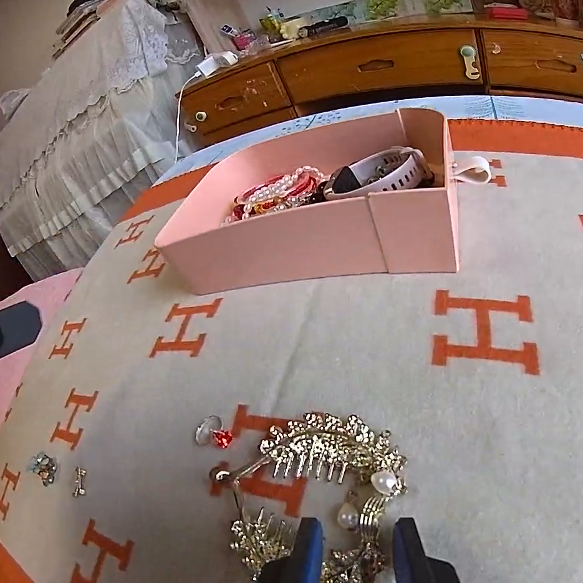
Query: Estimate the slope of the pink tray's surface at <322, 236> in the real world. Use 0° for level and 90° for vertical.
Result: 90°
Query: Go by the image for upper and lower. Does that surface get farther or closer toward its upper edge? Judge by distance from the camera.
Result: Closer
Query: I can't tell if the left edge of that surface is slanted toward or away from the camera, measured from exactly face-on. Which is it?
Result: Away from the camera
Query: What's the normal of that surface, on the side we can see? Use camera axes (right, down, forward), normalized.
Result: (-0.27, 0.72, -0.64)
